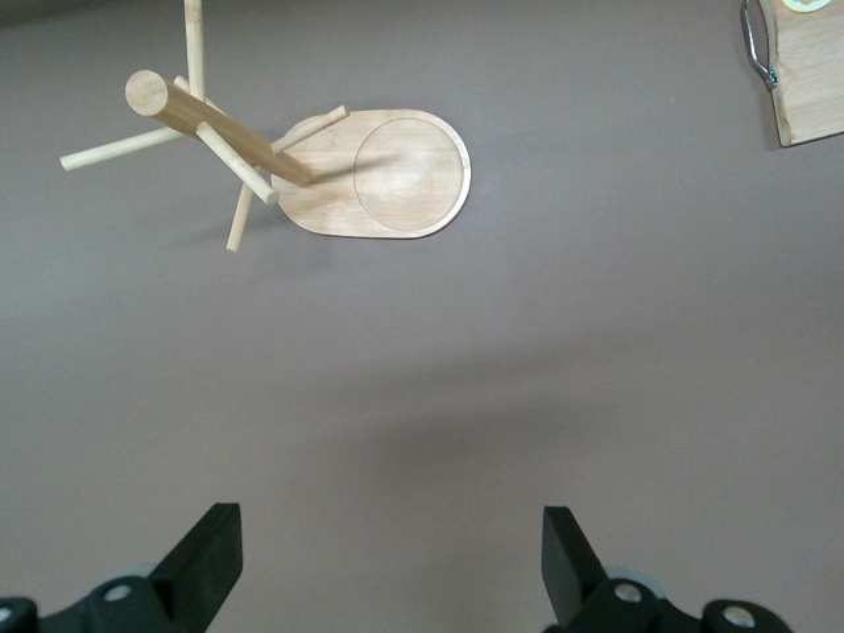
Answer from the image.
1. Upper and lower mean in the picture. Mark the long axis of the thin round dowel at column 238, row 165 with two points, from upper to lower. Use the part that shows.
column 198, row 125 and column 275, row 203
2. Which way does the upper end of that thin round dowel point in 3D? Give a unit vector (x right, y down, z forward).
(-0.68, -0.67, 0.28)
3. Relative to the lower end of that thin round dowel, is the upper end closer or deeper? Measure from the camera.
Deeper
